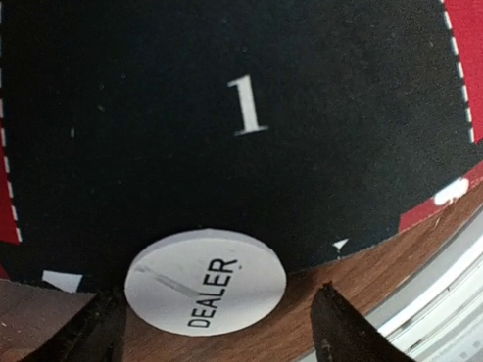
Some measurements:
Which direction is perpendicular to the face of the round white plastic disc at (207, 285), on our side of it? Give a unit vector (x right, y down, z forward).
x=0.15, y=0.47, z=-0.87

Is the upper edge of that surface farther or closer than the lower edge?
Closer

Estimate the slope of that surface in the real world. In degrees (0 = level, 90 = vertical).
1 degree

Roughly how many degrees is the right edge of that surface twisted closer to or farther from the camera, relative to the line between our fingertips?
Farther by 5 degrees

